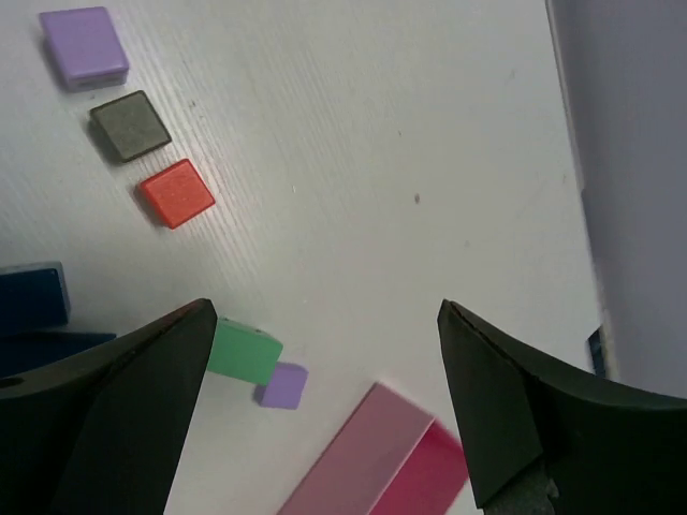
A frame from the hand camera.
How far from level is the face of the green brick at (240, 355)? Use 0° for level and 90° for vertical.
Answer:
2 degrees
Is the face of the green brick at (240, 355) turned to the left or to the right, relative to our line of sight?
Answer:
right
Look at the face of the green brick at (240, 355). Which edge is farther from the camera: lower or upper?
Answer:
lower
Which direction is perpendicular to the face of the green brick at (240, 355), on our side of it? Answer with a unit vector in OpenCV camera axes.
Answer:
x=0.51, y=0.08, z=-0.86
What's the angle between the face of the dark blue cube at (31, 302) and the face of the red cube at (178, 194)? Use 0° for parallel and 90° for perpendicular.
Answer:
2 degrees
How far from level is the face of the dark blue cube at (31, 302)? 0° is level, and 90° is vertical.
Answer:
1 degree
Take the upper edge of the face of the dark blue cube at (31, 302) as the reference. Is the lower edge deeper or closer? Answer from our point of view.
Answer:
deeper
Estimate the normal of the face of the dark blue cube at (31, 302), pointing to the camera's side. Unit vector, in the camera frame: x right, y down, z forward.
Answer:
x=0.49, y=0.11, z=-0.86
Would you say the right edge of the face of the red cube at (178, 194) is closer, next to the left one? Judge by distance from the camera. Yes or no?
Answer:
no
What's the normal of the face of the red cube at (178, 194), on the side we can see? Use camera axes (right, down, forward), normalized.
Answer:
x=0.50, y=0.14, z=-0.86
